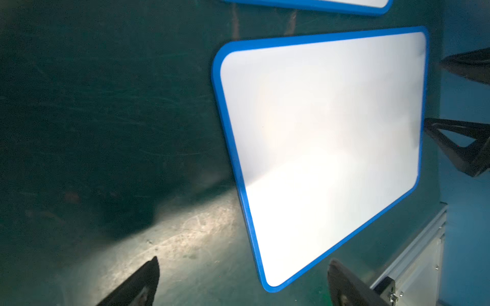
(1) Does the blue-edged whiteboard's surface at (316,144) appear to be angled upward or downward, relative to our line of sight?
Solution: down
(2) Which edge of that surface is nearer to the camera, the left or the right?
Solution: left
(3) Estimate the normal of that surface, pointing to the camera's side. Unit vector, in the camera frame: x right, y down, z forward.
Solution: x=0.43, y=0.13, z=-0.89
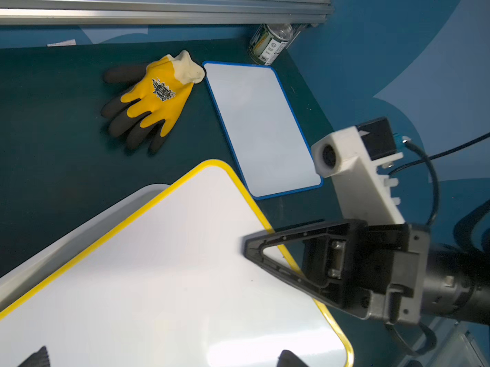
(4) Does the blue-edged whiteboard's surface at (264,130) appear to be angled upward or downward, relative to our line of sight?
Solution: up
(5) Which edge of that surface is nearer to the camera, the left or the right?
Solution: left
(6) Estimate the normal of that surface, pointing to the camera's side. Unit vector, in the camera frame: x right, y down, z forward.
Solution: x=0.59, y=-0.39, z=-0.71
